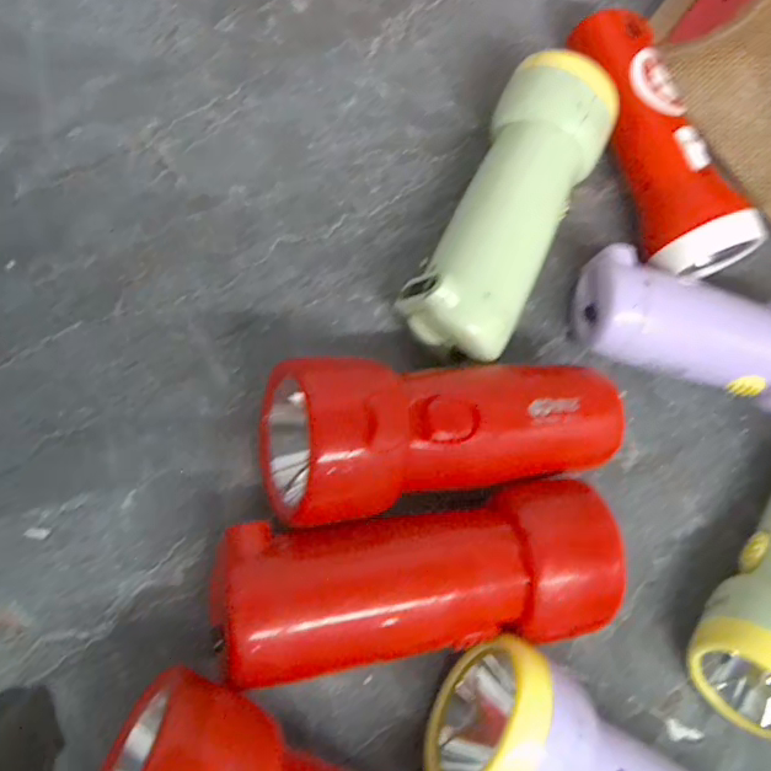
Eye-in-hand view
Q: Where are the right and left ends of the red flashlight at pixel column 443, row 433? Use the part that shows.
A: column 623, row 411 and column 261, row 454
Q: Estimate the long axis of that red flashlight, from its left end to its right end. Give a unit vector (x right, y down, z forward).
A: [0.87, -0.06, 0.49]
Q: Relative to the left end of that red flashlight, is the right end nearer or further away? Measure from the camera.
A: further away
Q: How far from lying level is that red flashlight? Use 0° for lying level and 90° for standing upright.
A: 3 degrees
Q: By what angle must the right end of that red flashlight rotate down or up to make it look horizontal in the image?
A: turn it down by 7 degrees
